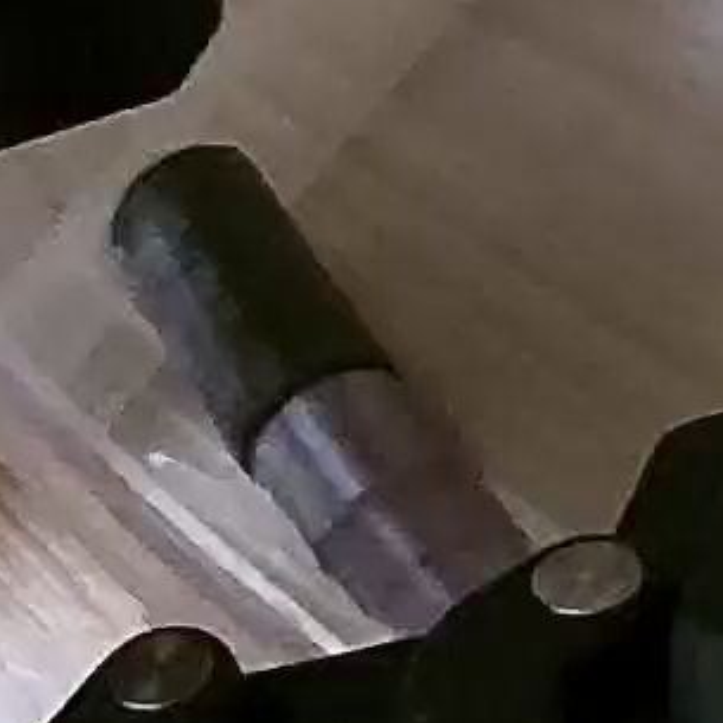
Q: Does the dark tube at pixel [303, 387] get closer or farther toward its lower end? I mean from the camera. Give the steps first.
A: Ends: lower [467, 601]; upper [156, 162]
Axis, upper to lower (right, down, forward): x=0.53, y=0.70, z=-0.48
Result: closer
